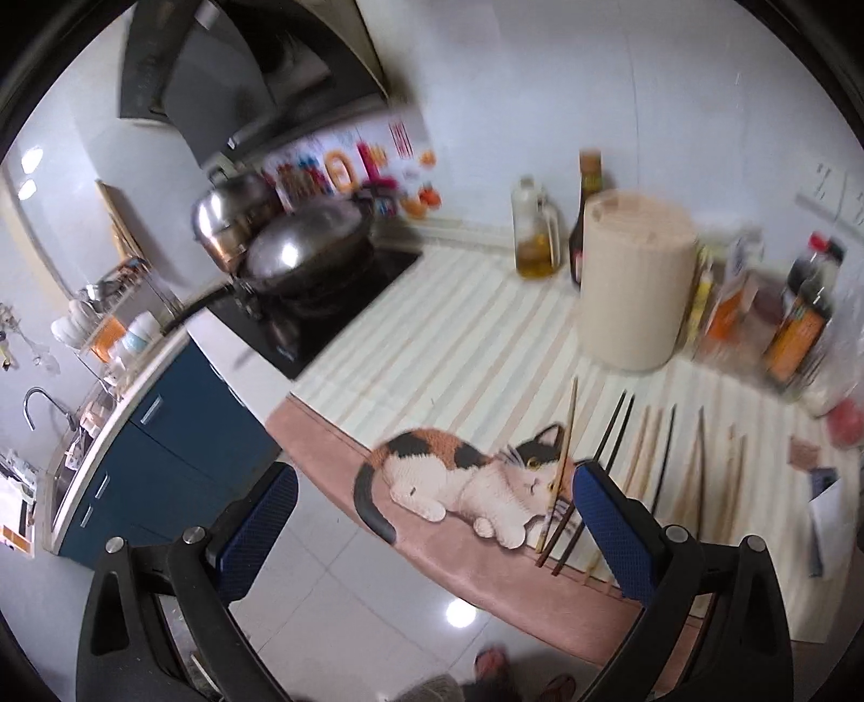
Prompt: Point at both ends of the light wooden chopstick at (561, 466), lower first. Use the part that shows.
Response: (538, 553) and (577, 377)

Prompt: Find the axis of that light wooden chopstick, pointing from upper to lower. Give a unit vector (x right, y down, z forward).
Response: [-0.36, 0.74, -0.56]

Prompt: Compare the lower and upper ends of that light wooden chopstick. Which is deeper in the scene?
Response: upper

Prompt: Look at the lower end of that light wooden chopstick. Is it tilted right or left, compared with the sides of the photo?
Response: left

